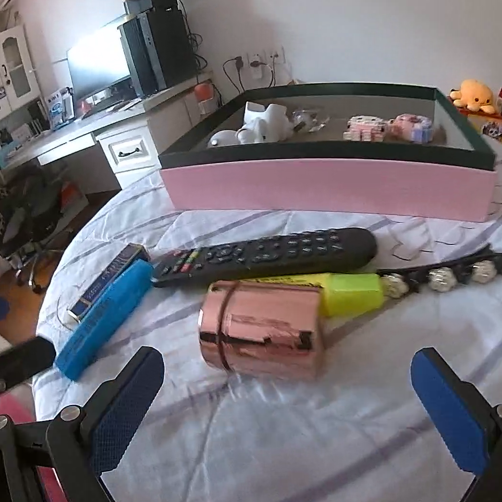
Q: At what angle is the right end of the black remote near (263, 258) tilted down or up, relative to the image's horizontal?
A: 7° up
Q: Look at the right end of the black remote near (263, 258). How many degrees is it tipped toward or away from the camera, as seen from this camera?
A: 12° toward
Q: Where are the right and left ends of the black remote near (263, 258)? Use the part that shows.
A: (376, 245) and (150, 272)
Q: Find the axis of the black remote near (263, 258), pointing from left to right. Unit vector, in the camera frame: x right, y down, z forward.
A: x=0.97, y=-0.12, z=-0.21
